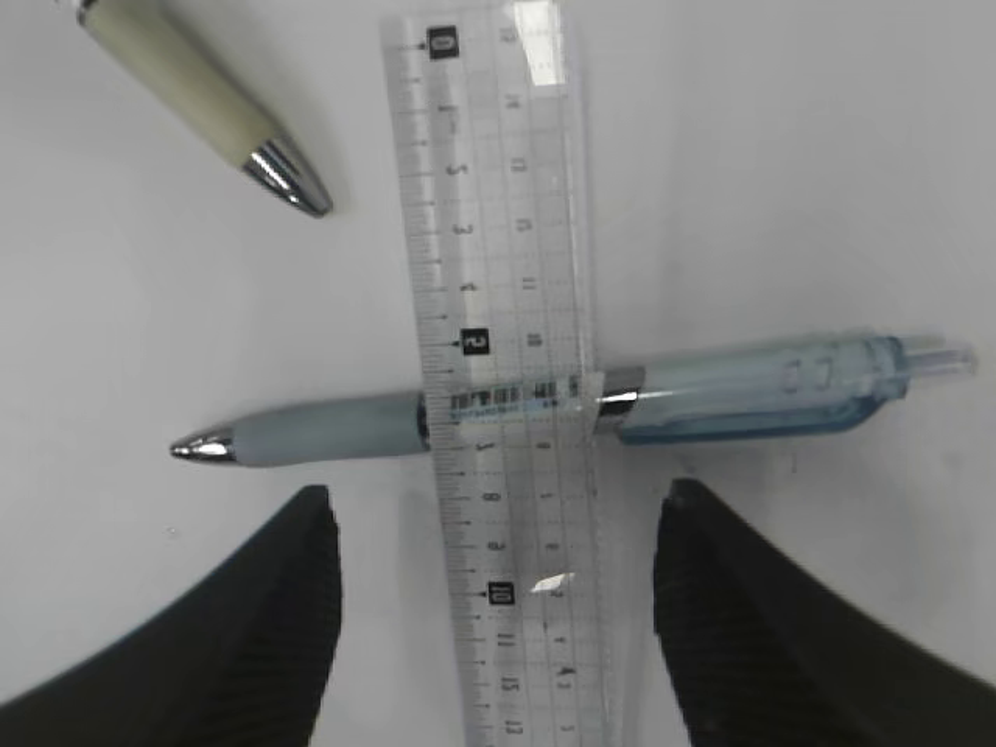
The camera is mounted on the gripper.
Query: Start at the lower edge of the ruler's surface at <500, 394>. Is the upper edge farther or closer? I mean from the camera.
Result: Closer.
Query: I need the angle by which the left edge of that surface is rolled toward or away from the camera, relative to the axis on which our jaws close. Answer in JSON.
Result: {"direction": "away", "degrees": 6}
